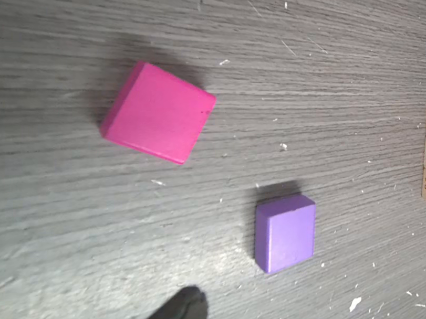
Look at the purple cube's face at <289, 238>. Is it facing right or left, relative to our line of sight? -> right
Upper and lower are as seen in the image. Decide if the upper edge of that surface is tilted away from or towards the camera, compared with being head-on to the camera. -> towards
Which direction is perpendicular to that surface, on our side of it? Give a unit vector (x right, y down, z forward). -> [0.33, 0.26, -0.91]
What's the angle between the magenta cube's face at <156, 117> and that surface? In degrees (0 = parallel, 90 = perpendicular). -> 0°
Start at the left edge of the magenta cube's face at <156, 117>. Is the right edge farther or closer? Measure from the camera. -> farther
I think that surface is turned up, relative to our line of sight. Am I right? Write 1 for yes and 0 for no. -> 0
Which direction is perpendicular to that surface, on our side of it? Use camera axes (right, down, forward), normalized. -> [0.33, 0.25, -0.91]
